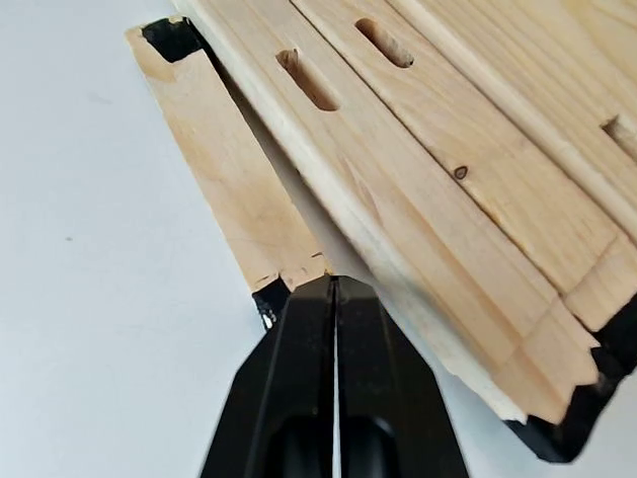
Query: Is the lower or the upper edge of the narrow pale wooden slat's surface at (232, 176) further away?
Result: The upper edge
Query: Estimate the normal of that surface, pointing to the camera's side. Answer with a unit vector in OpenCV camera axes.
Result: [-0.07, -0.40, -0.92]
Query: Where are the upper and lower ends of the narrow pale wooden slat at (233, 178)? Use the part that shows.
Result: (147, 21) and (295, 292)
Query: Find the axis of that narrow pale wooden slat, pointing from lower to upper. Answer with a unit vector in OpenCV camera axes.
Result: [-0.48, -0.79, 0.38]
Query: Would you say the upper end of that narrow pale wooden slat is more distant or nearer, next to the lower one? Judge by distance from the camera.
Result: More distant
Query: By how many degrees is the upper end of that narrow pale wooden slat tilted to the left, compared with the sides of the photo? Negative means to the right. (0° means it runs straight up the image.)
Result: 29
